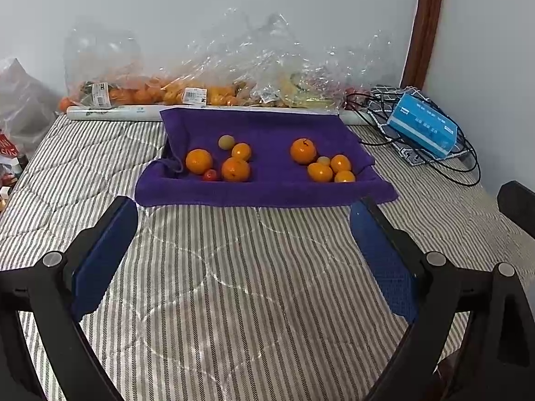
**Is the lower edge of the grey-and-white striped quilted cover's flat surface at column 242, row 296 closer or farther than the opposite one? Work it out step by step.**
Normal (right, down, forward): x=0.13, y=-0.70, z=-0.71
Result: Closer.

